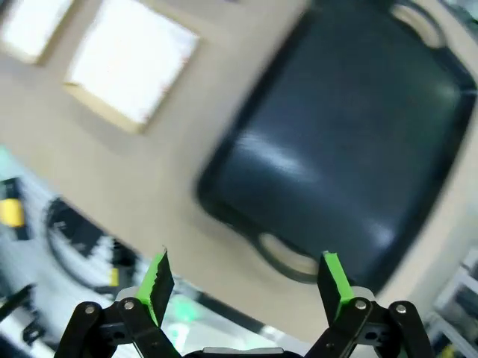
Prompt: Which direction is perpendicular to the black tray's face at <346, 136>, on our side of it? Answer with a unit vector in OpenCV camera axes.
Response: (0.00, 0.12, -0.99)

